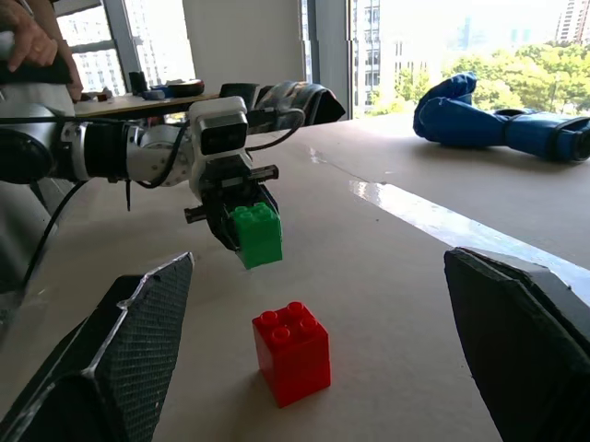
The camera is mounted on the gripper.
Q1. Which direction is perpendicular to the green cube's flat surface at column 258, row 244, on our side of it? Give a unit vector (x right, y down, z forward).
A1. (0.30, 0.43, -0.85)

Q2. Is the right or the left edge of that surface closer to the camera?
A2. The left edge

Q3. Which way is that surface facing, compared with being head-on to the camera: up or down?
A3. Down

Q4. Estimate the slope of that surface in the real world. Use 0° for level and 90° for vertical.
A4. 87°

